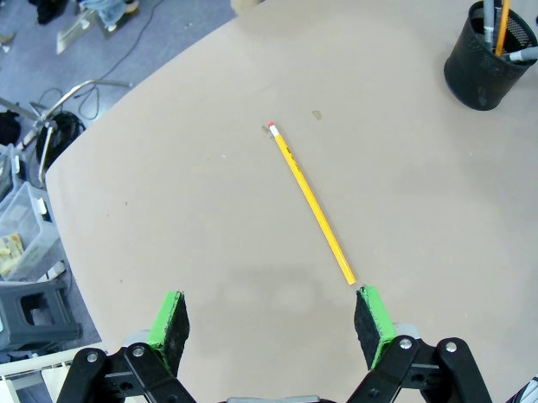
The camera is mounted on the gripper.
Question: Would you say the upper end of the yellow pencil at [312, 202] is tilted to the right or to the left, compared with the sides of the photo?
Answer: left

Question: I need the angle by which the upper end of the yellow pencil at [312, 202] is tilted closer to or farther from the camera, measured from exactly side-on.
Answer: farther by 10°

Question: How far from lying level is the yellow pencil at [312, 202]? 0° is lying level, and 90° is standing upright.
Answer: 1°

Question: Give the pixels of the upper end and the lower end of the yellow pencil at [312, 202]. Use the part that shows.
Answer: [270, 123] and [352, 283]

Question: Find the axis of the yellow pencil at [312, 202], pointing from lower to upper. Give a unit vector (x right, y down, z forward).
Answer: (-0.43, -0.88, 0.22)

